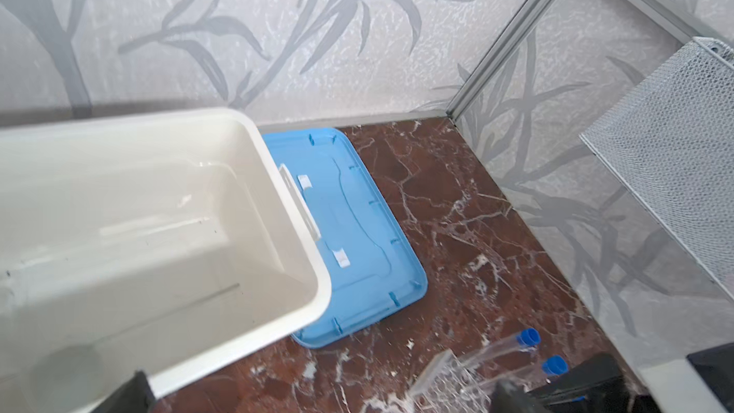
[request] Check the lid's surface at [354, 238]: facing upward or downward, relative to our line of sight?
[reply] Upward.
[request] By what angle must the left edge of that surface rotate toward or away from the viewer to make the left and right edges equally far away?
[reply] Turn it away from the viewer by 28 degrees.
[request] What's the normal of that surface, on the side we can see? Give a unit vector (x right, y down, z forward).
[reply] x=0.43, y=-0.54, z=-0.72
